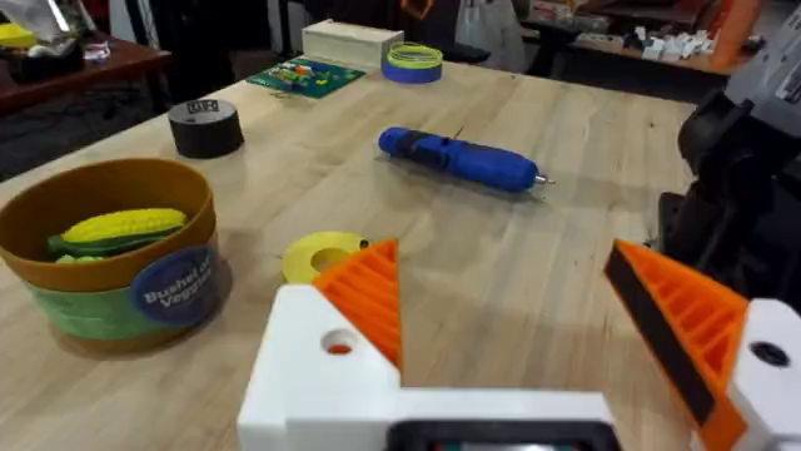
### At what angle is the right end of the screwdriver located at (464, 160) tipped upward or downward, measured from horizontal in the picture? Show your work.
Ends: right (553, 183); left (379, 137)
Result: 15° down

